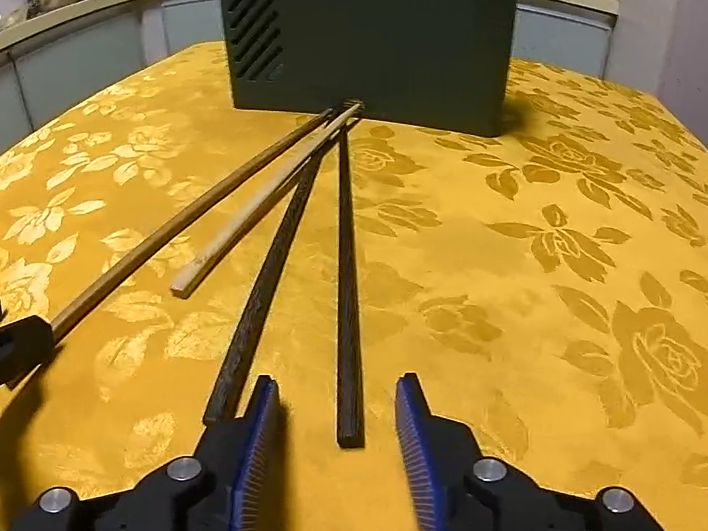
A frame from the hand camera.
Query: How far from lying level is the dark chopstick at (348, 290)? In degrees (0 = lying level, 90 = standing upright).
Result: 1 degree
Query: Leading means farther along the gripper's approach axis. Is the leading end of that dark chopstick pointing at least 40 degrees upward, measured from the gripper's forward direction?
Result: Nope
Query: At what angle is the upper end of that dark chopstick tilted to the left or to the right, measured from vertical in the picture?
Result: 2 degrees left
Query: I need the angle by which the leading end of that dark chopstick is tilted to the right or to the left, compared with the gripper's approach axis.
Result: 0 degrees
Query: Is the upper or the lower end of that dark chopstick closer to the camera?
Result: Lower
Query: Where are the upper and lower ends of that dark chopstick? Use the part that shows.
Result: (343, 131) and (351, 448)
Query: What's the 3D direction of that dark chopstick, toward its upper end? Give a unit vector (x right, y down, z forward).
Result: [-0.03, -0.64, 0.77]
